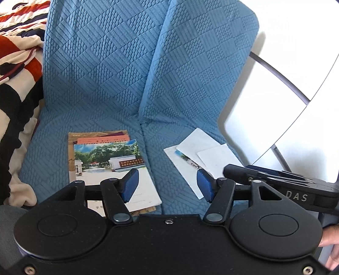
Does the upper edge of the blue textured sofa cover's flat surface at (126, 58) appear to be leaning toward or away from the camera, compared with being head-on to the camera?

toward the camera

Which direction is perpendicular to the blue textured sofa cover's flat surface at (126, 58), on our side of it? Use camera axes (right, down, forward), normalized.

(0.24, 0.66, -0.71)

